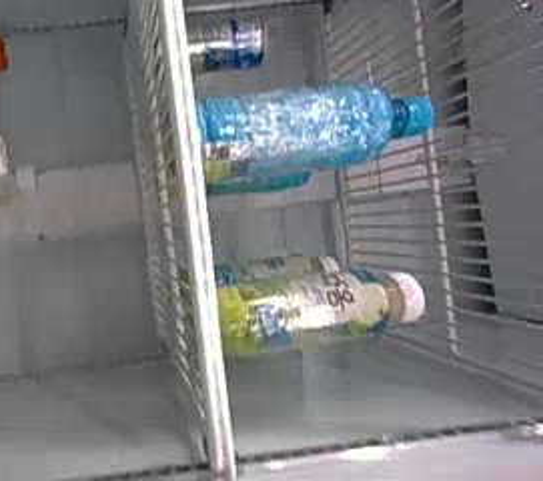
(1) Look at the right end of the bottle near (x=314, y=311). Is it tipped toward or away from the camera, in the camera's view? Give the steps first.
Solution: Ends: right (x=423, y=291); left (x=220, y=328)
Axis, left to right (right, down, forward): x=0.92, y=-0.16, z=0.35
Result: Away.
